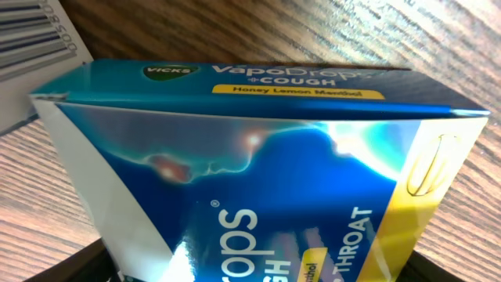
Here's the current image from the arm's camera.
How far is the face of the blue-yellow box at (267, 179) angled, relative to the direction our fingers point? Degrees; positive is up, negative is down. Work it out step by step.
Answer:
Normal (right, down, forward): [0.02, 0.46, -0.89]
Fingers: [0.01, -0.44, 0.90]
Result: -2
